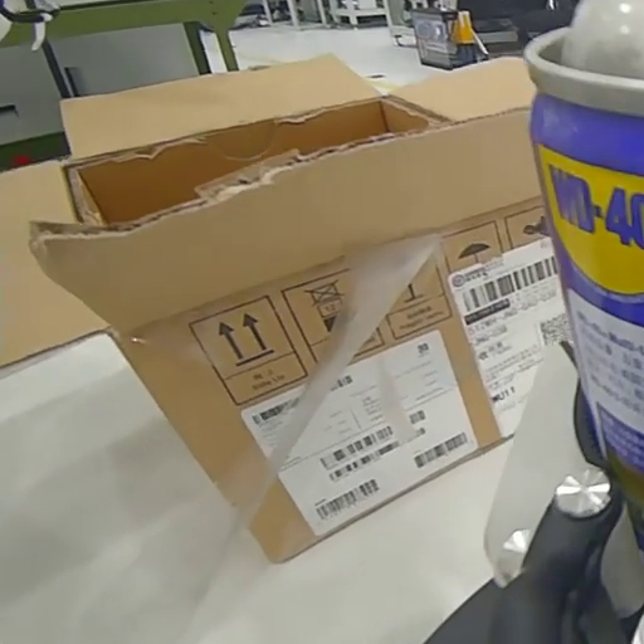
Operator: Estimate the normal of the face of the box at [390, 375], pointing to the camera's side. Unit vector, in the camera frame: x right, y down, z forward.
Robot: [0.29, 0.40, -0.87]
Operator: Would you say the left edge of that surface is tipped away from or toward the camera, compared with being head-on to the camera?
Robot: Toward the camera
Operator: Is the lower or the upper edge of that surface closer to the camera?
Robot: The upper edge
